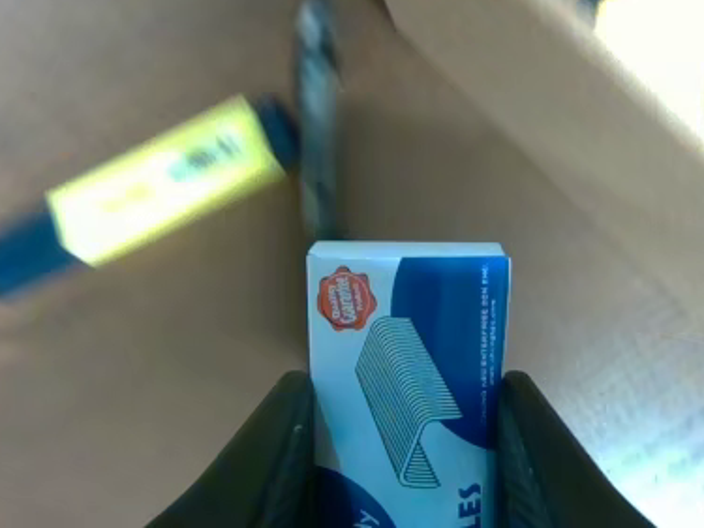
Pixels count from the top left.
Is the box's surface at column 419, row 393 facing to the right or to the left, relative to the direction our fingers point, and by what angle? 8° left.
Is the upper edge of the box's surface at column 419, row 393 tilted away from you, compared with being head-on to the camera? No.
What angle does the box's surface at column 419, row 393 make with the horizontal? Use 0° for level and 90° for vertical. 13°.
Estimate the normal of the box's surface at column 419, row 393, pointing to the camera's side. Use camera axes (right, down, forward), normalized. [-0.20, 0.13, -0.97]
